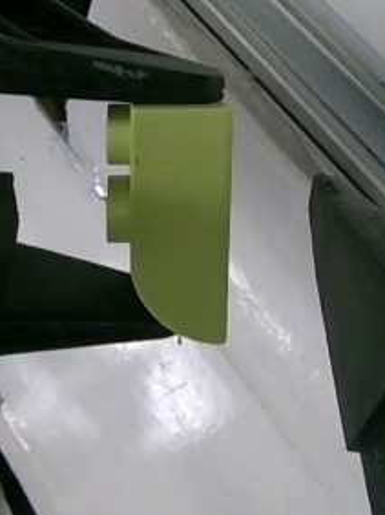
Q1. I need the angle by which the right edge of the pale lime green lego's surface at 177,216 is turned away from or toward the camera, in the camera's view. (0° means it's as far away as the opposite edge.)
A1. Away by 1 degree.

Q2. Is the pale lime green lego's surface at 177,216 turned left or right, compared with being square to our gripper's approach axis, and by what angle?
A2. Right by 3 degrees.

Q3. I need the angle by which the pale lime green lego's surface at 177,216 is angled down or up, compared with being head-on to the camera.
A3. Down by 19 degrees.

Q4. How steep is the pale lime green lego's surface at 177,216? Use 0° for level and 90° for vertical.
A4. 51 degrees.

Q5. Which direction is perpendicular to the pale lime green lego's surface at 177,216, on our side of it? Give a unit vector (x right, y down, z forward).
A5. [0.04, 0.38, -0.93]

